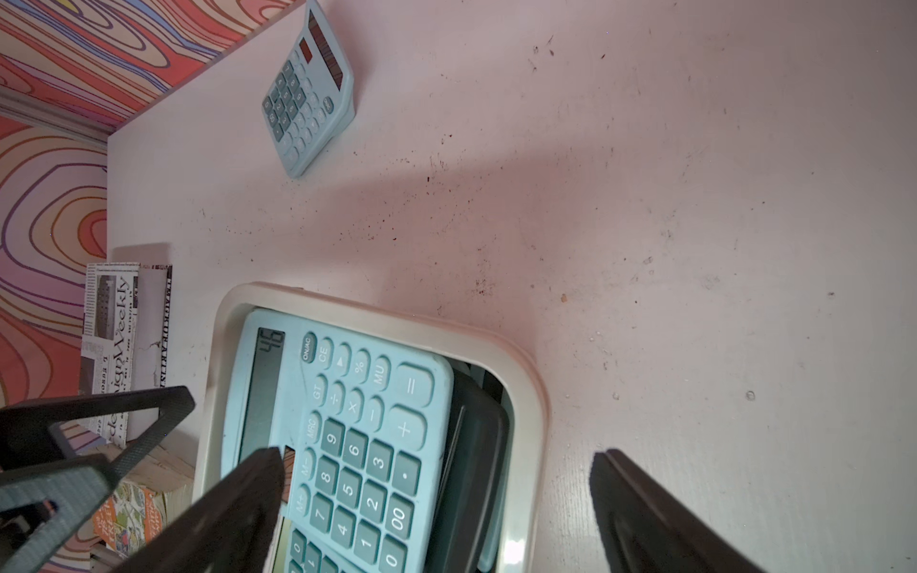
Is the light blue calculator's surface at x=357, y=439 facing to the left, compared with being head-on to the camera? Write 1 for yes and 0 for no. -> 1
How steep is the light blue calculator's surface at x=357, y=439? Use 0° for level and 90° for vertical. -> 2 degrees
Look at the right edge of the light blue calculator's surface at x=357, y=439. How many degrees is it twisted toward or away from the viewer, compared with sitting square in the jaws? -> toward by 26 degrees
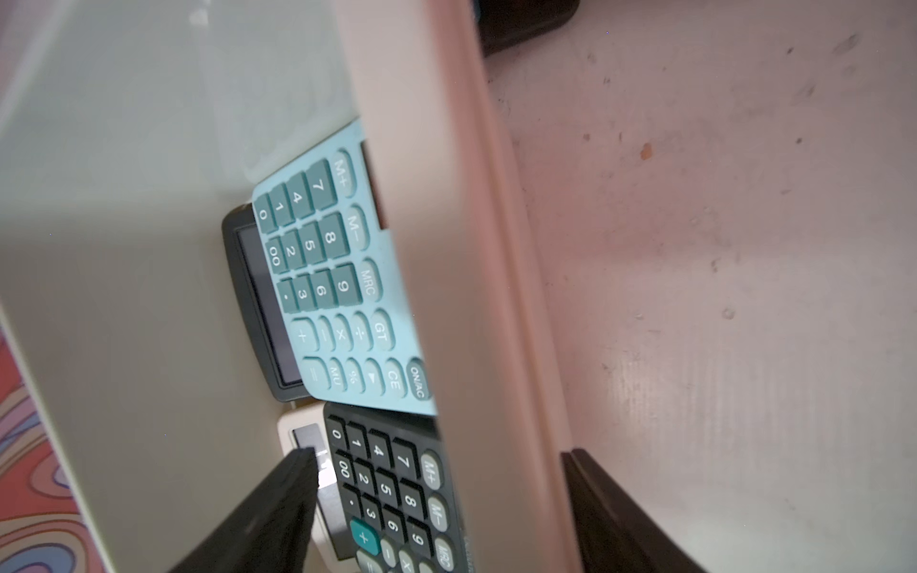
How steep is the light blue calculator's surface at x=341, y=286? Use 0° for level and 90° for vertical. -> 3 degrees
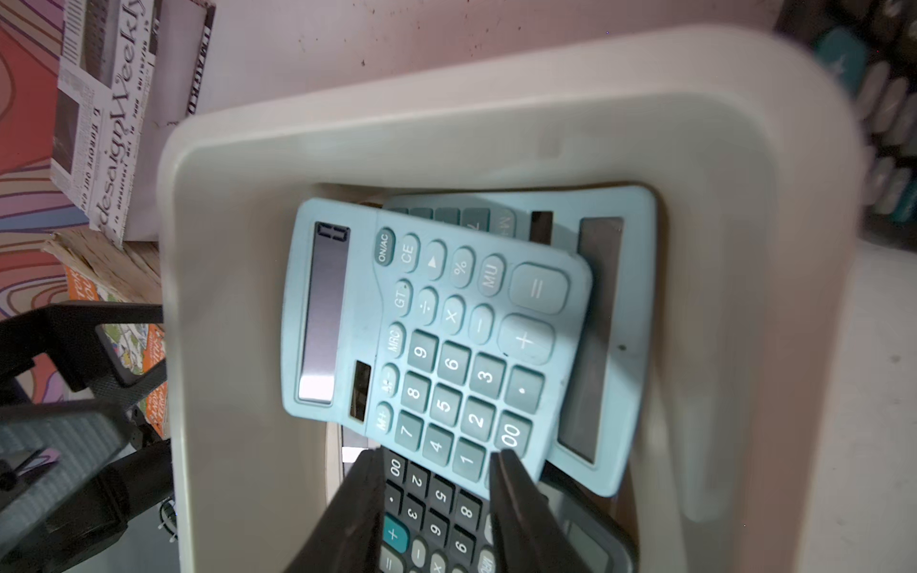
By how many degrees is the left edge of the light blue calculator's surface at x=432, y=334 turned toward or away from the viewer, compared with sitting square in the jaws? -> away by 25 degrees
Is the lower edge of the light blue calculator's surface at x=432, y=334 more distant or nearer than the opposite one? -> more distant
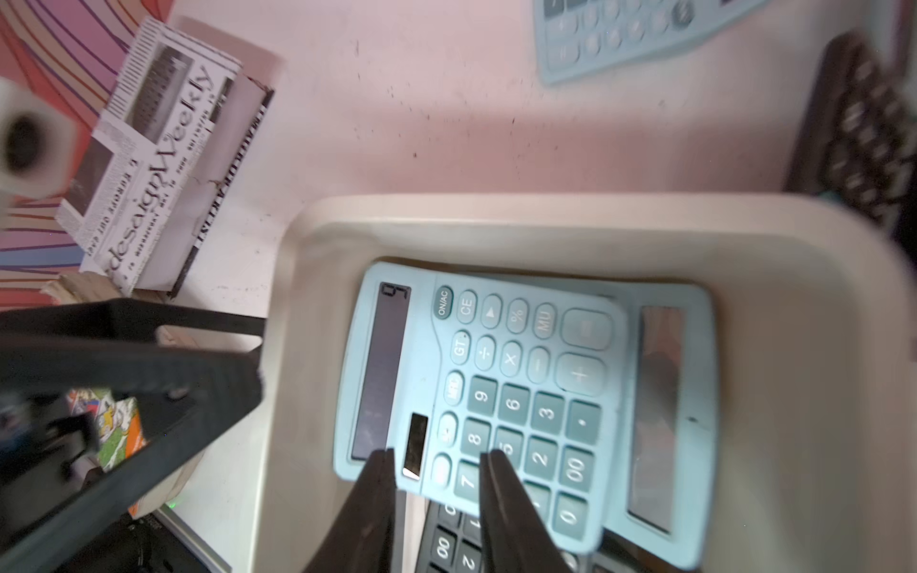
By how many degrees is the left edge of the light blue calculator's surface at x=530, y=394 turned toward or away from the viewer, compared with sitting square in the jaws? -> away by 15 degrees
